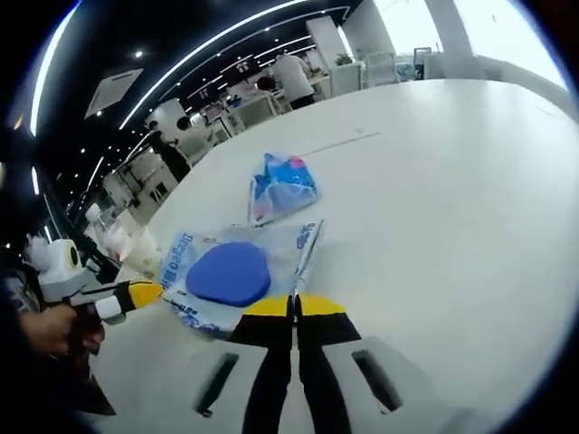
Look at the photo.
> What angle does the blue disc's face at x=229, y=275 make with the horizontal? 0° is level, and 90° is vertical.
5 degrees
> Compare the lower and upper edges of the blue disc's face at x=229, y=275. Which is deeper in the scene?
the upper edge
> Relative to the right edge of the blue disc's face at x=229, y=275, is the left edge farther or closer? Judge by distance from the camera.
farther
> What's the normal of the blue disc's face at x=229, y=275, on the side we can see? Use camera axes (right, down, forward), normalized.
(-0.39, -0.64, -0.66)
